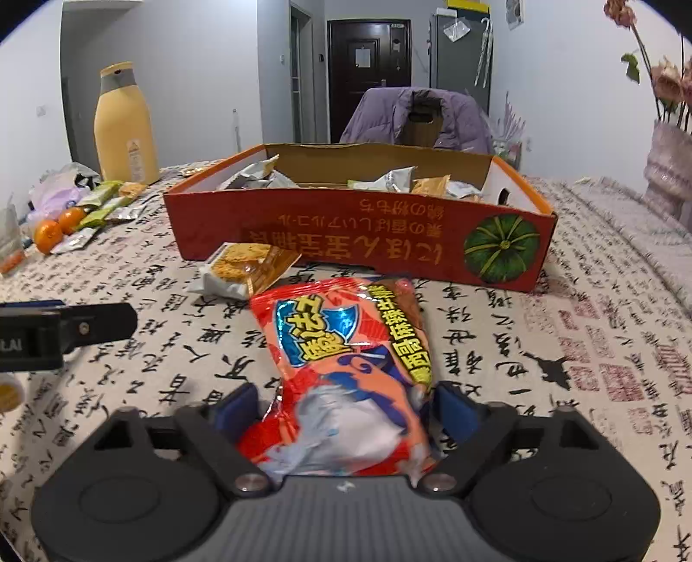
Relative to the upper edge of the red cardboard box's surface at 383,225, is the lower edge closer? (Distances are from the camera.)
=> no
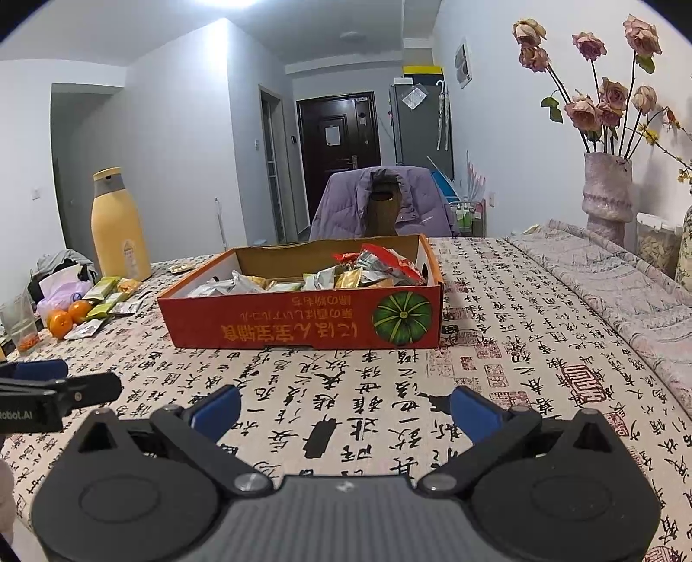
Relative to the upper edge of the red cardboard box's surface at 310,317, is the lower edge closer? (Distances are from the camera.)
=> no
